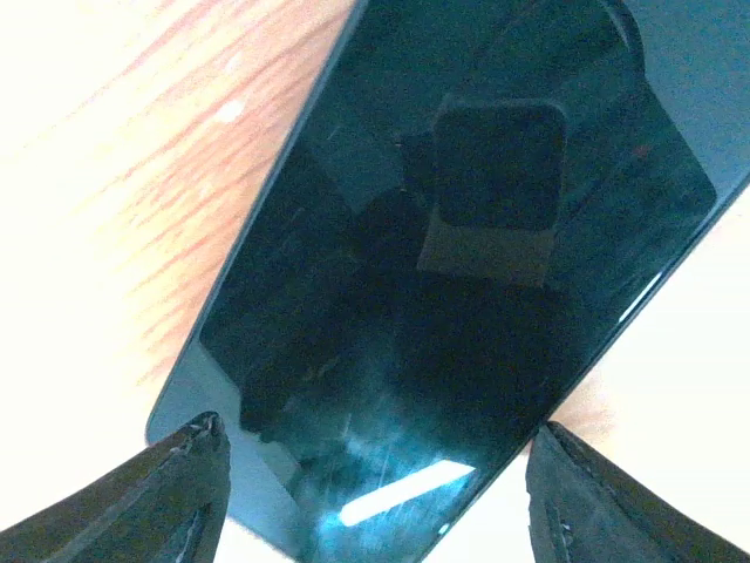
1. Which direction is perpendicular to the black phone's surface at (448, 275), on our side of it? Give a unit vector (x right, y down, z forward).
(-0.15, 0.25, -0.96)
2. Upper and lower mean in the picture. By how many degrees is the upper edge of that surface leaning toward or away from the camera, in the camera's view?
14 degrees toward the camera
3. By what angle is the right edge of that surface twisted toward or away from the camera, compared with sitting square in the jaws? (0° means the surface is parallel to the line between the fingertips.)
8 degrees toward the camera
